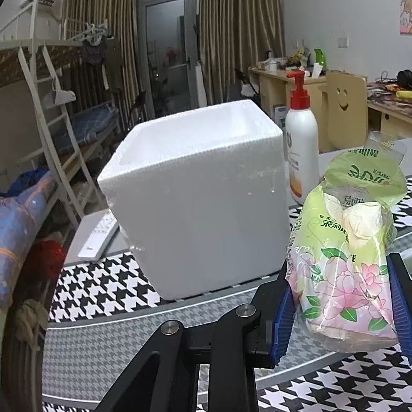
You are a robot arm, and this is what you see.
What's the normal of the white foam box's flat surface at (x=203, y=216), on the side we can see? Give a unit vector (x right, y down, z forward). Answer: (0.06, 0.52, -0.85)
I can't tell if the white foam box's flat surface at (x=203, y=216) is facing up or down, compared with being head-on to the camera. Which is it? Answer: Down
